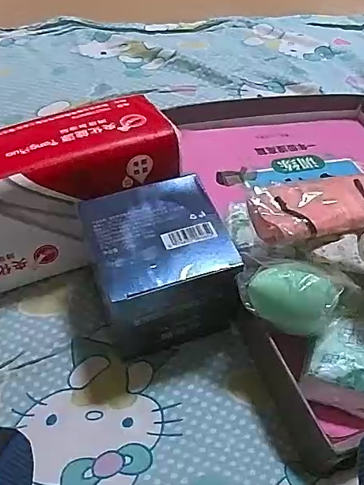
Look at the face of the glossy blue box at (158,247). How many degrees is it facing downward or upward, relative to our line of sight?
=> 38° upward
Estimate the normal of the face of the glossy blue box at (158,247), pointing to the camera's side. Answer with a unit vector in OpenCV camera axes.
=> [0.04, -0.62, -0.78]
